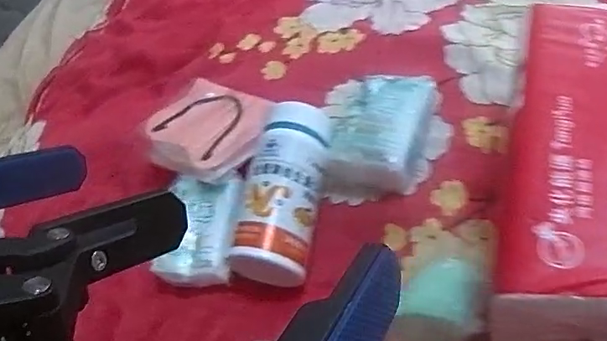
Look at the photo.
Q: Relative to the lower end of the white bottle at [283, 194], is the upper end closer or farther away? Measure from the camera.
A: farther away
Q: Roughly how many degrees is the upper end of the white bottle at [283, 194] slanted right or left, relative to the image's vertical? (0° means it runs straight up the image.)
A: right by 12 degrees
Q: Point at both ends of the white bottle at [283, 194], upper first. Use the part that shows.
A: [305, 103] and [267, 285]
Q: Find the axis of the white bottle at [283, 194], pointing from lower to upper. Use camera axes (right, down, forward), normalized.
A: (0.20, -0.86, 0.47)
